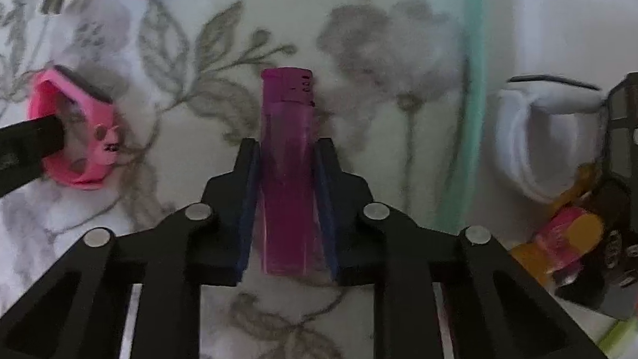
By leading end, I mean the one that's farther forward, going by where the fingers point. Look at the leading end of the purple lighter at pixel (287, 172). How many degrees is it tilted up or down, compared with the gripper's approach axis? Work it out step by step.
Ends: upper (284, 67); lower (288, 275)
Axis, lower to upper (right, down, forward): (-0.03, -1.00, -0.08)
Fingers: (-0.10, -0.58, 0.81)
Result: 59 degrees up.
